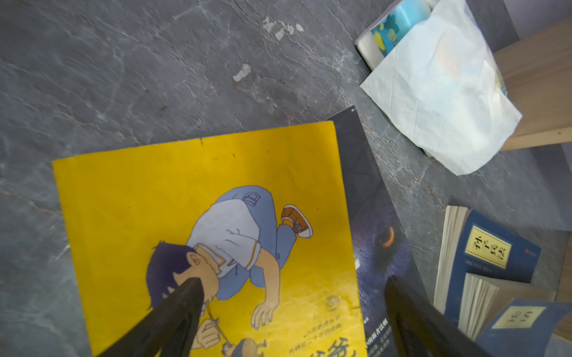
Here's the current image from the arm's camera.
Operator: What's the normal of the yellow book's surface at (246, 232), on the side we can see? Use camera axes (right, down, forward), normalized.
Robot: (0.20, 0.04, -0.98)
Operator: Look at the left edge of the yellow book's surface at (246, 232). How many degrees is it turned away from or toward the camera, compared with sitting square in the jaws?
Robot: Toward by 12 degrees.
